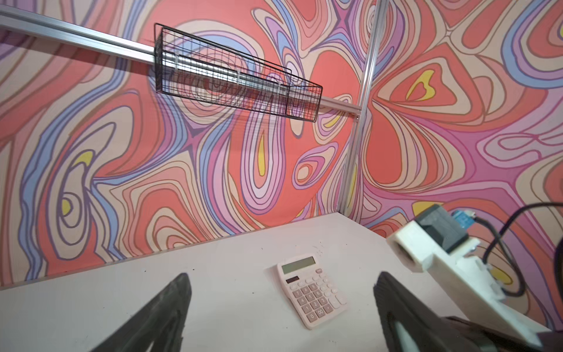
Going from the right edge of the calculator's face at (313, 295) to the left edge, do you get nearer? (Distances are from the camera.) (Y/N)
Y
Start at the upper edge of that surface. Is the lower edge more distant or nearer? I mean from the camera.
Nearer.
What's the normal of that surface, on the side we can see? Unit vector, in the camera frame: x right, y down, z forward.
(0.19, -0.91, -0.36)
